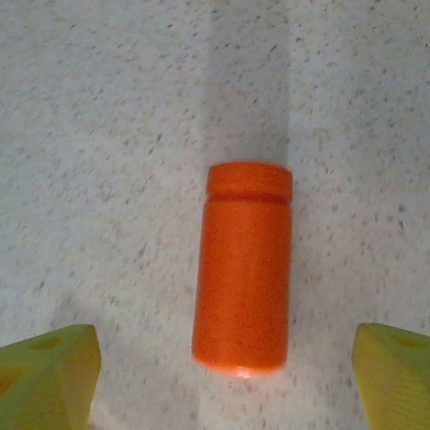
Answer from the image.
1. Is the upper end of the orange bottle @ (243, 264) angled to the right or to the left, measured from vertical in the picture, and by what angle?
5 deg right.
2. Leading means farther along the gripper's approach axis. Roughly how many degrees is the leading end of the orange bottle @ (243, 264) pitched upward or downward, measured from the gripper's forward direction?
55 deg up.
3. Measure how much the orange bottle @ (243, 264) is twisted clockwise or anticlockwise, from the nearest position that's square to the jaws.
7 deg clockwise.
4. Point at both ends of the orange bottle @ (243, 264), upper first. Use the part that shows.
(252, 162) and (234, 375)
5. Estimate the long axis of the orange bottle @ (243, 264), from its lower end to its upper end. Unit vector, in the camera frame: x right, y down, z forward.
x=0.10, y=-0.99, z=0.12
